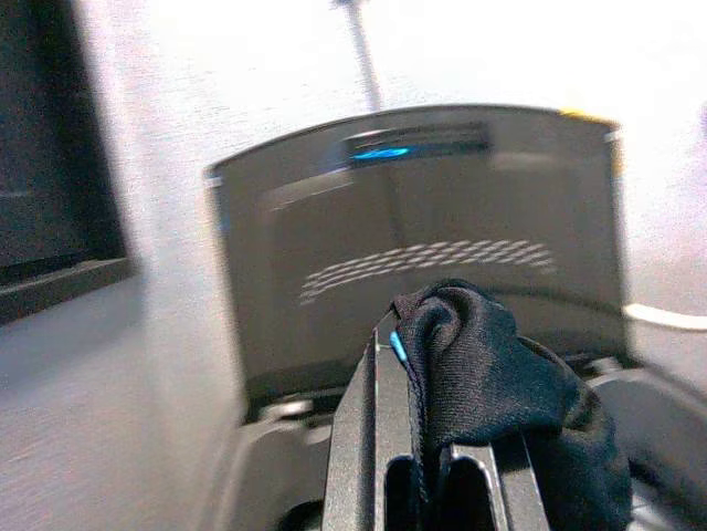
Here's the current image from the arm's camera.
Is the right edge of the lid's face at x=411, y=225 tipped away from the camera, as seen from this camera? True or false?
True.

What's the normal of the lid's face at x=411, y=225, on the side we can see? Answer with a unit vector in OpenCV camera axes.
(0.13, 0.15, -0.98)

